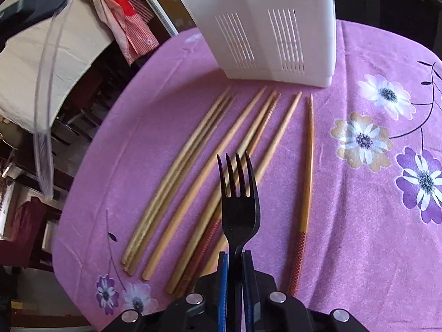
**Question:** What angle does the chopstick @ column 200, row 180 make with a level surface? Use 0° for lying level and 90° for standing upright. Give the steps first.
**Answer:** Ends: upper column 264, row 86; lower column 143, row 279
Axis, lower to upper (right, down, forward): [0.52, -0.82, 0.23]
Up: [-0.36, -0.46, -0.81]
Result: 0 deg

